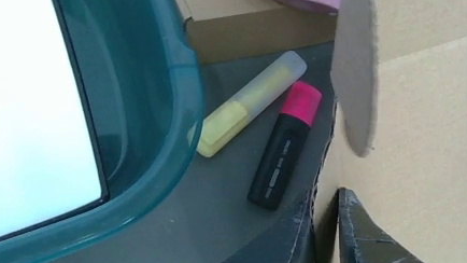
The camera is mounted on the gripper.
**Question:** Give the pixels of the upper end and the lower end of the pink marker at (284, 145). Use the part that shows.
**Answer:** (310, 85) and (259, 206)

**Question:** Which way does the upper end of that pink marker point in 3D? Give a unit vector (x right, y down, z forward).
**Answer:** [0.40, -0.85, 0.35]

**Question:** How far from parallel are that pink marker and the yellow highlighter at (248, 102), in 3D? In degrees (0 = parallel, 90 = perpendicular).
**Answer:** 21°.

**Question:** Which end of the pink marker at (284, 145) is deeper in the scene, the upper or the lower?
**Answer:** The upper end.

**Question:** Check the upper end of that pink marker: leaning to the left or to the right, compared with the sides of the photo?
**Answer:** To the right.

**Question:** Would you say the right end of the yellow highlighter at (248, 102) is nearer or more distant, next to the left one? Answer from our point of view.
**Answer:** More distant.

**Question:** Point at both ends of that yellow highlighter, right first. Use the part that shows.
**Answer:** (300, 57) and (195, 149)

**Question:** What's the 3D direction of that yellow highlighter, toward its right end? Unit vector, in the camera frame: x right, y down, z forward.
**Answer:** [0.66, -0.61, 0.43]

